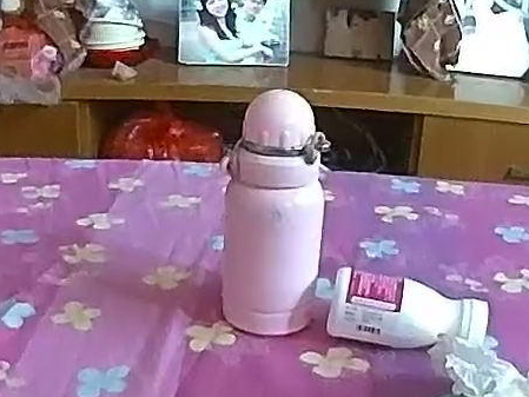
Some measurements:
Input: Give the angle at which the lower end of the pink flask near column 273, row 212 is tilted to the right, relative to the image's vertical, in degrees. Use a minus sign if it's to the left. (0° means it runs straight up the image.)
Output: -3
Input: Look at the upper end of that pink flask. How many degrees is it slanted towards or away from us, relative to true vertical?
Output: 5 deg away from us
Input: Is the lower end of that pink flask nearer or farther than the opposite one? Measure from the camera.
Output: farther
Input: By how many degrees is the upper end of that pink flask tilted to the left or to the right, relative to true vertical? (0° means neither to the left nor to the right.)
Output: 1 deg to the right
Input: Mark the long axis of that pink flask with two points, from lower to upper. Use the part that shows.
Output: column 265, row 335 and column 280, row 89
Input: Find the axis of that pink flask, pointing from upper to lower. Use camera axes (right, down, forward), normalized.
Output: [-0.05, 0.96, 0.27]
